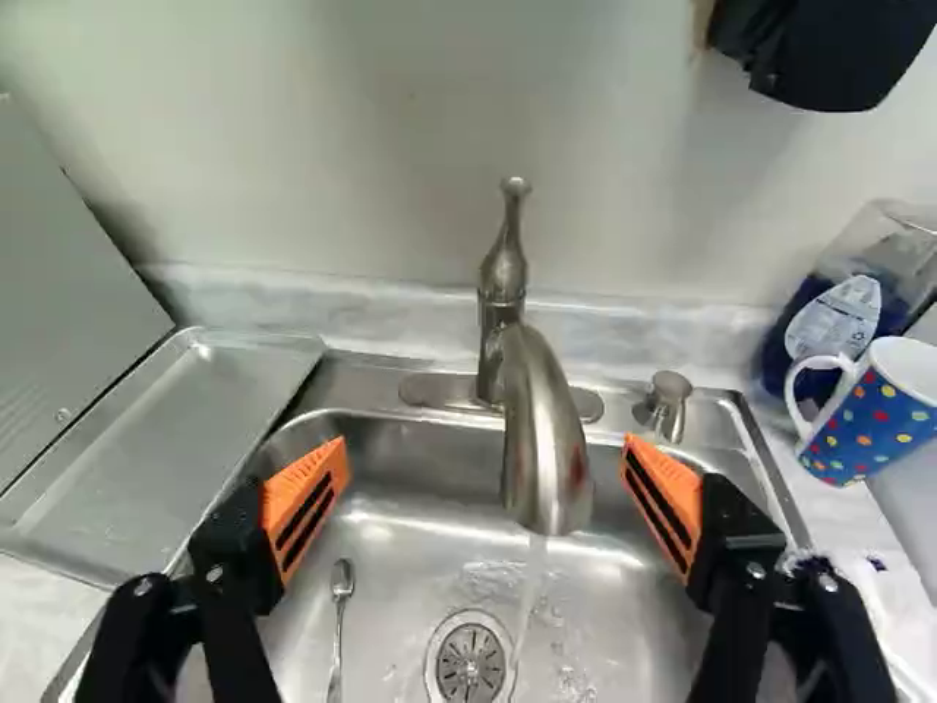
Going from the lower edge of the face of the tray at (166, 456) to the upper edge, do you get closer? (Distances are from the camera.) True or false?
false

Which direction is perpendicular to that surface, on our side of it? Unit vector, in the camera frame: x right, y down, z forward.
x=-0.03, y=-0.73, z=-0.68

